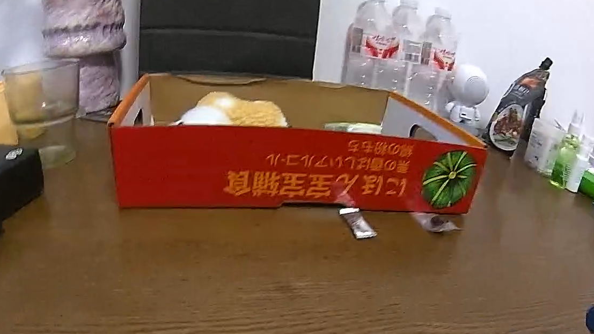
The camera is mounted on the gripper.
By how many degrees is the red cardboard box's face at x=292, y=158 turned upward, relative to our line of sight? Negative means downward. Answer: -25
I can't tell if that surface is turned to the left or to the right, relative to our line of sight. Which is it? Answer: right
